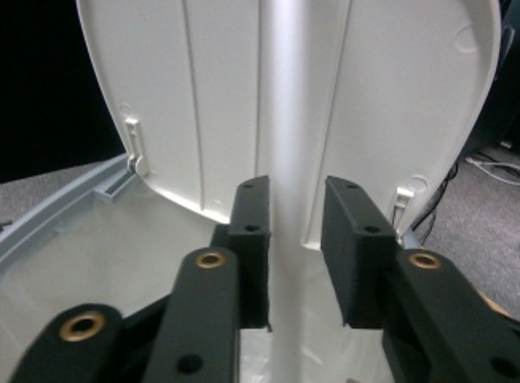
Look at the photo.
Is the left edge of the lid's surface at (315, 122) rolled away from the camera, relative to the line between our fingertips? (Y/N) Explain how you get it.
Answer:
Normal (right, down, forward): [-0.38, 0.61, -0.70]
Line between the fingertips: [1.00, 0.01, 0.00]
Result: Y
